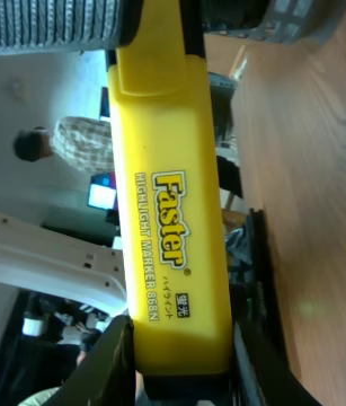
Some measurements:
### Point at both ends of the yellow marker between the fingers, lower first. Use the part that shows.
(187, 377) and (149, 0)

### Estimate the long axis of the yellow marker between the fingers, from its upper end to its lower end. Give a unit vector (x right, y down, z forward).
x=0.10, y=0.99, z=0.01

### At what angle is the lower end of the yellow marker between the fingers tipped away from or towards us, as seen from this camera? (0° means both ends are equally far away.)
Towards by 2 degrees.

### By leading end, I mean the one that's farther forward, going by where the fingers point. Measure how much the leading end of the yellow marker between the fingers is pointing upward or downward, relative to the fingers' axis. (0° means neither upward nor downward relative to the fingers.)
Up by 66 degrees.

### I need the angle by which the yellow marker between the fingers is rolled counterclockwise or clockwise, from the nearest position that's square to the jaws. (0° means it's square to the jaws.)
CCW by 7 degrees.

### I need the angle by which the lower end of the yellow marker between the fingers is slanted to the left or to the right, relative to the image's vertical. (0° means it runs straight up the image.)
Right by 6 degrees.

